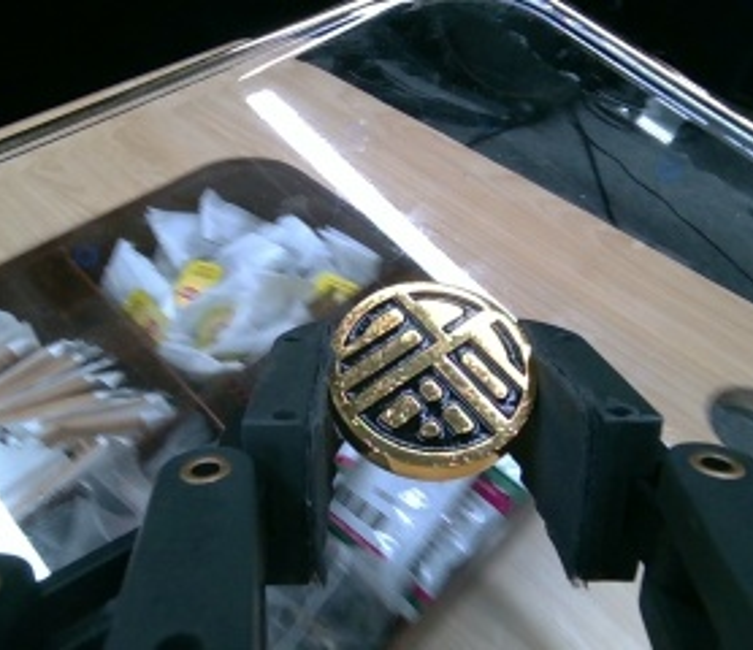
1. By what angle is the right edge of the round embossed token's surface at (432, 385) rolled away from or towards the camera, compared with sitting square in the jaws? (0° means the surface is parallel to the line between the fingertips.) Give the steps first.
Normal (right, down, forward): x=-0.10, y=-0.55, z=-0.83
Line between the fingertips: x=1.00, y=0.01, z=0.01
Result: 6 deg towards the camera
